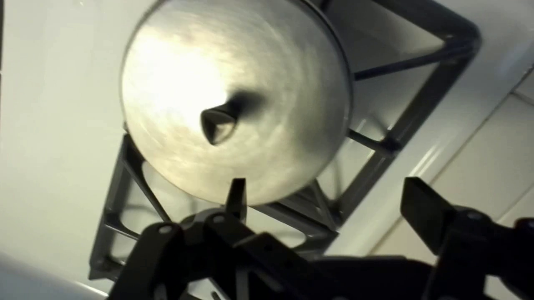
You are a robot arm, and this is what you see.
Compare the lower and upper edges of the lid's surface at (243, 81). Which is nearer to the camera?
Upper
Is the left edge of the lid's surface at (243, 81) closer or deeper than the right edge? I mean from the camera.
Deeper
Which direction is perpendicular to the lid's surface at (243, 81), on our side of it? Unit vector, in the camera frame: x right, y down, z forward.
(-0.11, 0.39, -0.92)
